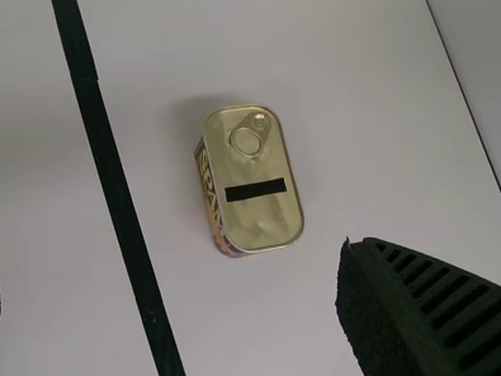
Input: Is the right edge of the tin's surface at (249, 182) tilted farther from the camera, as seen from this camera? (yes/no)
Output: yes
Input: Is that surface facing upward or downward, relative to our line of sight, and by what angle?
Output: up by 16 degrees
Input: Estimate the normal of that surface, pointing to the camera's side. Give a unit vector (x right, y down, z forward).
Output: (0.27, -0.25, -0.93)
